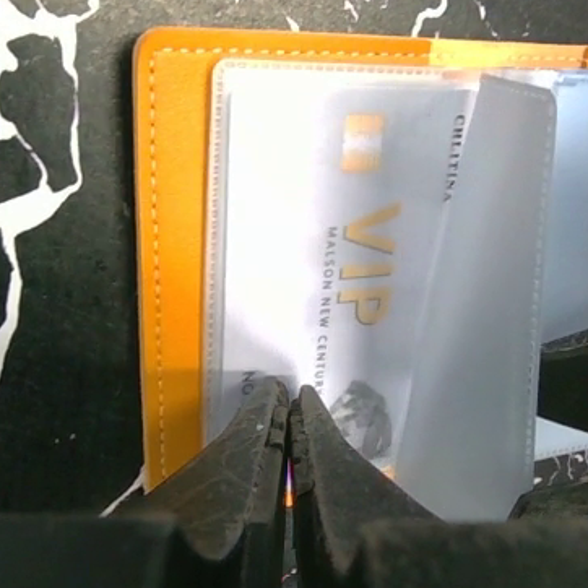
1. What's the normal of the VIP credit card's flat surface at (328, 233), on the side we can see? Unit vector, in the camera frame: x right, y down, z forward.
(0.36, 0.31, -0.88)
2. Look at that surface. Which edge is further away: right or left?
The right edge
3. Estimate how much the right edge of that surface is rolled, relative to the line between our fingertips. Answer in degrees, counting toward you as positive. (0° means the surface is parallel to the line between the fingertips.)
-21
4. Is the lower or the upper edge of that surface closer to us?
The upper edge
